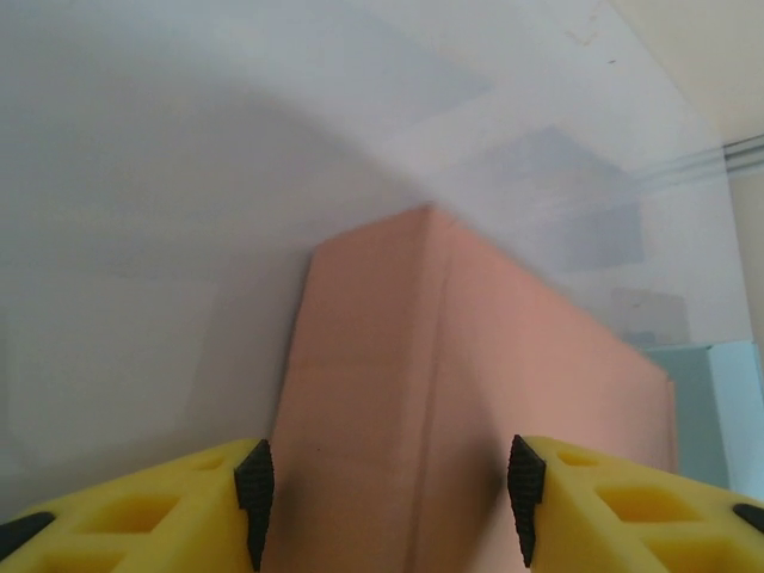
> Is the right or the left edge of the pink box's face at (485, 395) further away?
The right edge.
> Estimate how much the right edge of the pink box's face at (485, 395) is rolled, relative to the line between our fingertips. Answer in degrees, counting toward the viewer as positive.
-44
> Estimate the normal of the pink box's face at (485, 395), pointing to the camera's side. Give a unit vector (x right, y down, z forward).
[0.68, -0.21, -0.70]
